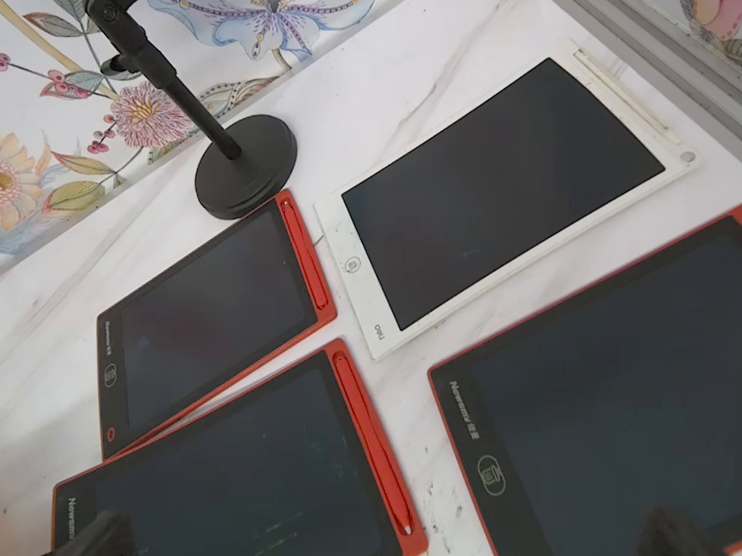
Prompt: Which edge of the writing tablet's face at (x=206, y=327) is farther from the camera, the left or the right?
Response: left

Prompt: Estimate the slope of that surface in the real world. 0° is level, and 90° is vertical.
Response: 0°

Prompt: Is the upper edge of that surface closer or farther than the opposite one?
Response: farther

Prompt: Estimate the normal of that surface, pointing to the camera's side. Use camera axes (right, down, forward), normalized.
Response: (-0.38, -0.46, -0.80)

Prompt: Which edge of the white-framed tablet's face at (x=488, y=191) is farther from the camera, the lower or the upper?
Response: upper

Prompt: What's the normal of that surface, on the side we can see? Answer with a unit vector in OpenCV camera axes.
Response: (-0.39, -0.46, -0.80)

